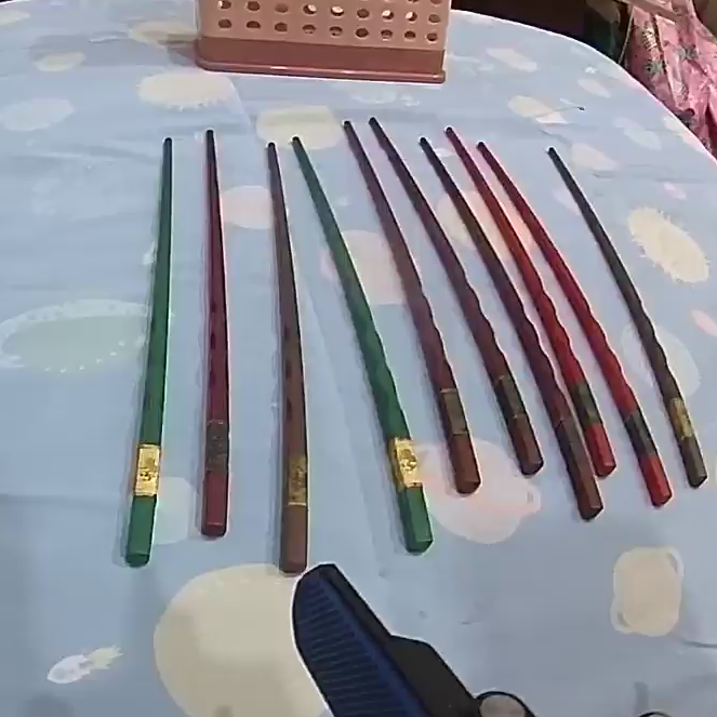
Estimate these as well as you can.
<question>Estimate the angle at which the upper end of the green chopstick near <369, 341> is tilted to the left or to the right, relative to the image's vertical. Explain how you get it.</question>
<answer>Ends: upper <293, 138>; lower <422, 551>
Result: 17 deg left</answer>
